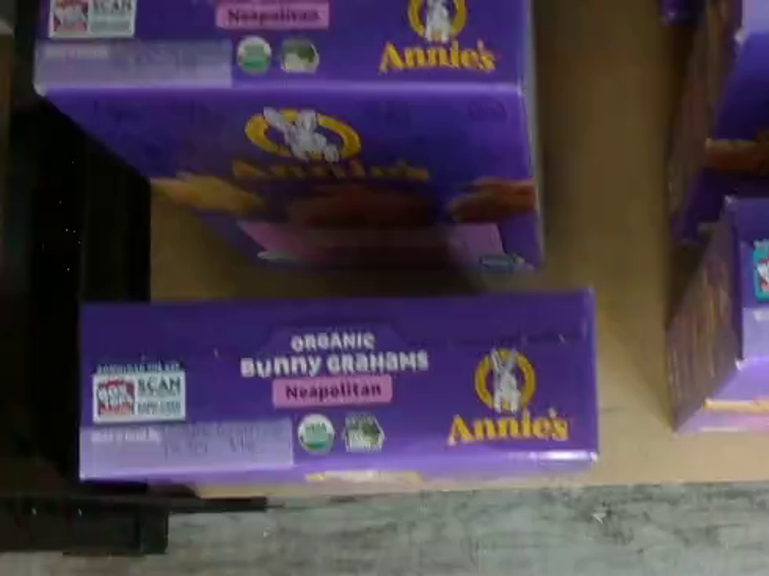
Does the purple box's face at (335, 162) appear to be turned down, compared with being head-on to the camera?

Yes.

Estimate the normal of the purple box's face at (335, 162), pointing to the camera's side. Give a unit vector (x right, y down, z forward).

(-0.04, 0.97, -0.25)

